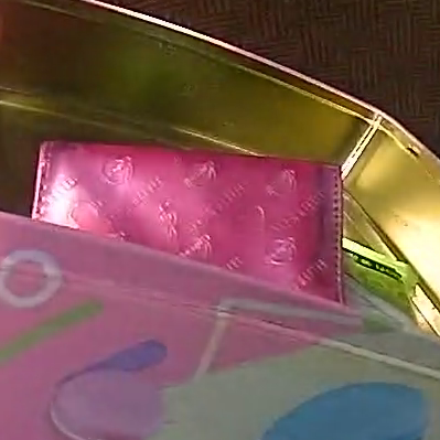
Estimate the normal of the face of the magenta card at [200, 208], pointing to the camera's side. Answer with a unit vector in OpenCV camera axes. x=0.16, y=-0.47, z=-0.87
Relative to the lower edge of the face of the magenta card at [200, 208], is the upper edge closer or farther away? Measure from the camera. Farther away.
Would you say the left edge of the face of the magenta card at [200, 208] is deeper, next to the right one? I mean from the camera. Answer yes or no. No.
